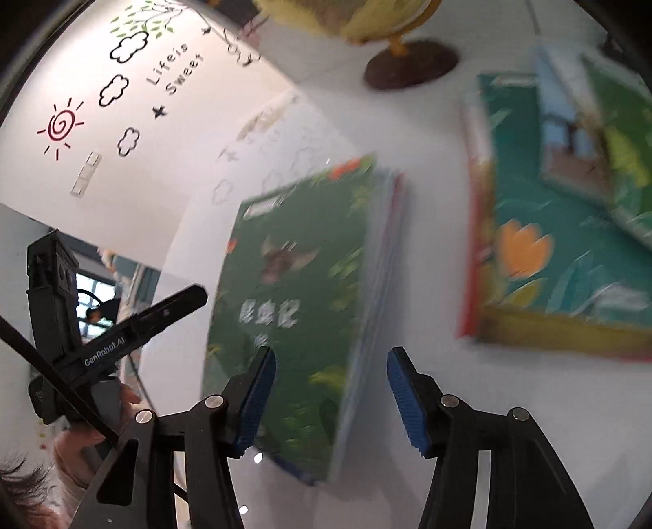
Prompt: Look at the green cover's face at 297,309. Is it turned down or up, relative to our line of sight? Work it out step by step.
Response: Normal (right, down, forward): [-0.56, -0.34, -0.75]
Result: up

